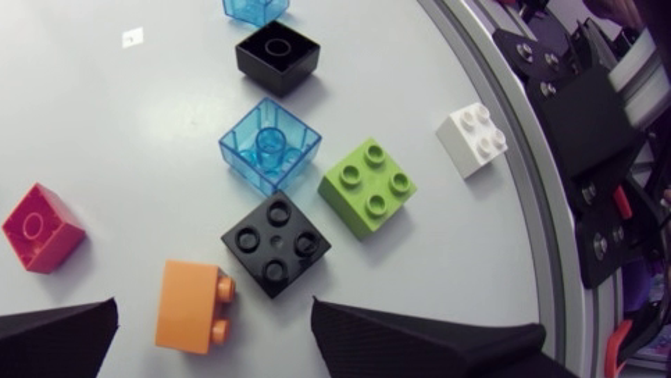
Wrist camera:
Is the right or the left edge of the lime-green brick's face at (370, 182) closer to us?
Left.

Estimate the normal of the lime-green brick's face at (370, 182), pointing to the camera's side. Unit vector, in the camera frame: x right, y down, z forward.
x=0.21, y=-0.35, z=-0.91

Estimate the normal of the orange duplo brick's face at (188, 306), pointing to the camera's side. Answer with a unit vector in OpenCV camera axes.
x=0.24, y=-0.34, z=-0.91

